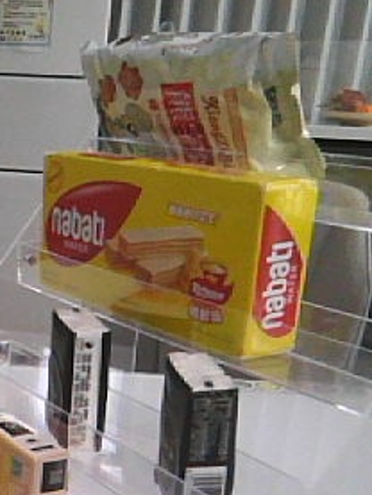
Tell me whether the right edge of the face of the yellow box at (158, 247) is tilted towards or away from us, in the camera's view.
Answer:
towards
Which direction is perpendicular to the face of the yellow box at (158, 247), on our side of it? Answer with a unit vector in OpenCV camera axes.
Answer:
(-0.74, 0.08, -0.66)
